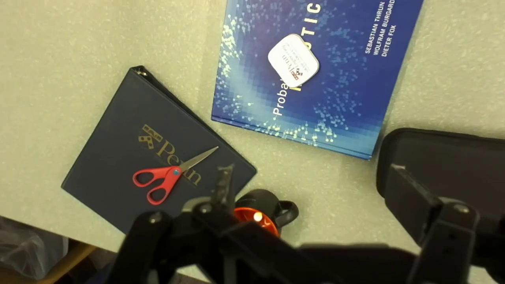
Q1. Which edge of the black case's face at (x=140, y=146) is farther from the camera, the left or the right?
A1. The left edge.

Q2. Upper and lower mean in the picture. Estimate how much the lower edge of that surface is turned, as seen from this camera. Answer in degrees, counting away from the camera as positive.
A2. 25

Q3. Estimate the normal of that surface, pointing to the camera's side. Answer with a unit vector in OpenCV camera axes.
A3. [-0.15, 0.36, -0.92]

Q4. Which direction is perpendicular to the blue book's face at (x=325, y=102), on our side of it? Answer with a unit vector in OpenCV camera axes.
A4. [-0.24, 0.26, -0.94]

